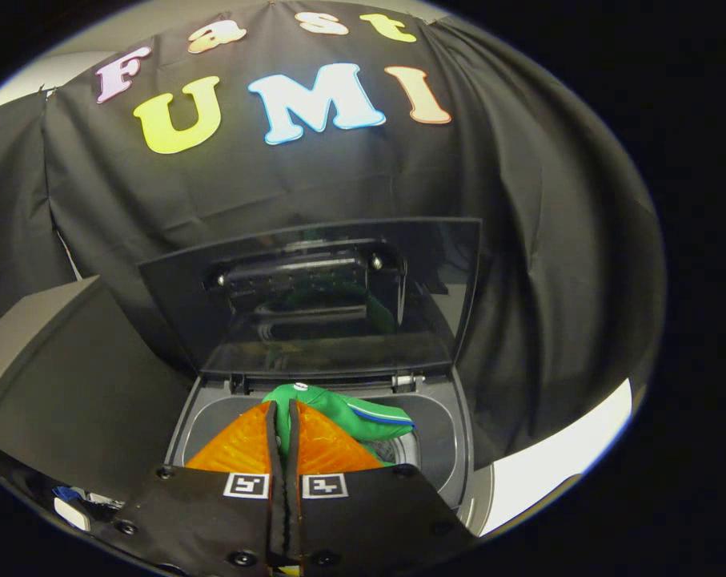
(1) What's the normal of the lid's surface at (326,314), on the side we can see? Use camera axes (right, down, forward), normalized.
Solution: x=0.09, y=0.43, z=-0.90
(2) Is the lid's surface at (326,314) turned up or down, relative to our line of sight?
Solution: Down.
